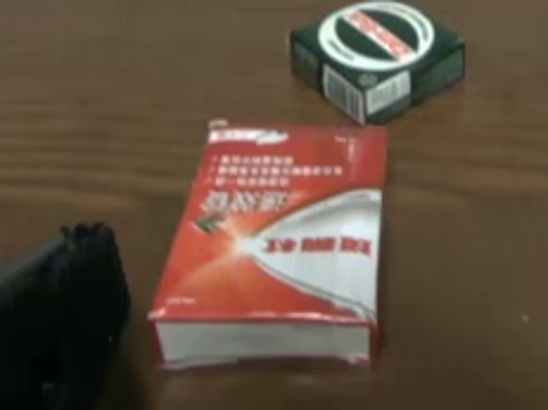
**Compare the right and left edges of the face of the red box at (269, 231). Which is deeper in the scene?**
left

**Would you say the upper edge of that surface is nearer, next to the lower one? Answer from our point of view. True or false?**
false

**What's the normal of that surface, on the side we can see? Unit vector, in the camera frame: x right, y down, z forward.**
(-0.12, -0.65, -0.75)

